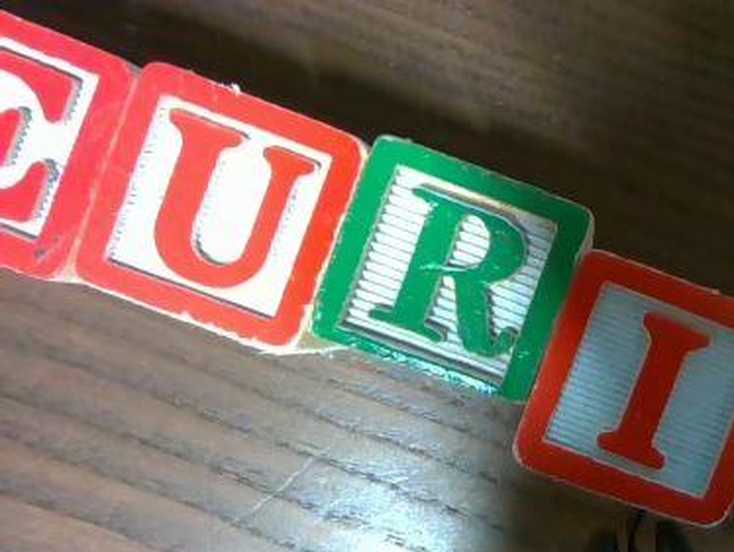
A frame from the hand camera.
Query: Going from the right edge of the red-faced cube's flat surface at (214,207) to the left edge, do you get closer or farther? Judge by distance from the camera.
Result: Farther.
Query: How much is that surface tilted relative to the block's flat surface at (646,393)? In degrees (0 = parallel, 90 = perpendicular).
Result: 0°.
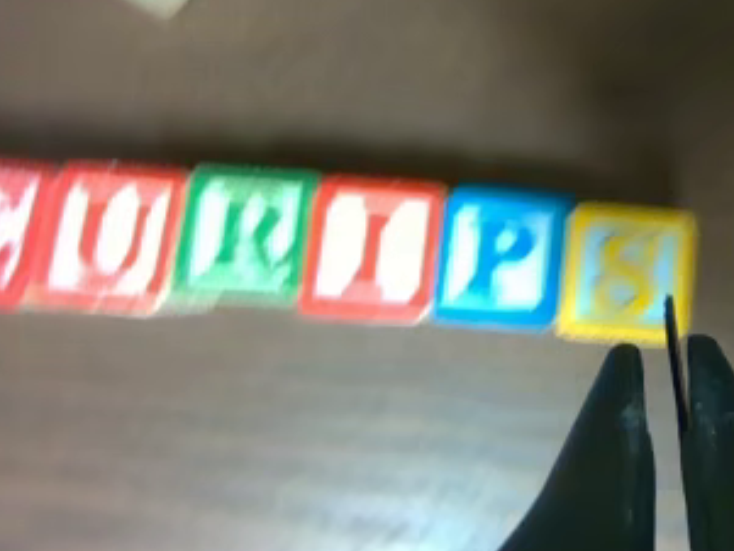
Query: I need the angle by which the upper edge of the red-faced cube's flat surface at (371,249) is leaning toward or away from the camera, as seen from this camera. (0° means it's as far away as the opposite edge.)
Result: 3° away from the camera.
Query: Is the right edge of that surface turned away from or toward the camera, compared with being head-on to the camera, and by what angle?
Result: 15° toward the camera.
